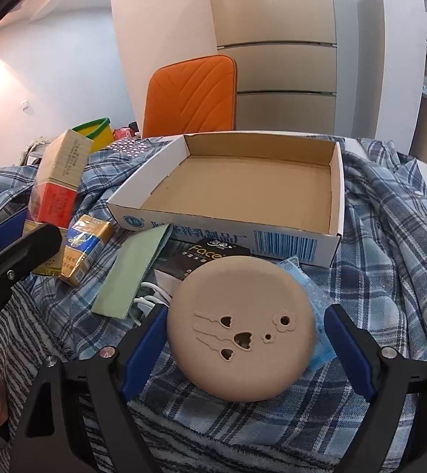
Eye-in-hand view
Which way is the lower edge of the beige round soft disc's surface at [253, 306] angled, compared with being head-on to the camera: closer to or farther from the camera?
closer to the camera
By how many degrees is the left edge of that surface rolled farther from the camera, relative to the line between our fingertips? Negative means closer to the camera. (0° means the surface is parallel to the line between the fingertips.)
-8
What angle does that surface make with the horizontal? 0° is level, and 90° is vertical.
15 degrees
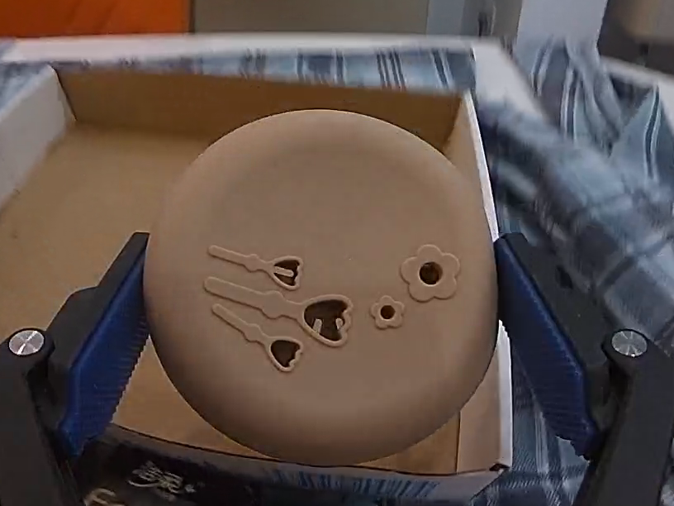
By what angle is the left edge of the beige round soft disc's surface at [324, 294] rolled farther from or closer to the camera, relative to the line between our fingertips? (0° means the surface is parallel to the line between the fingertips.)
closer to the camera by 4 degrees
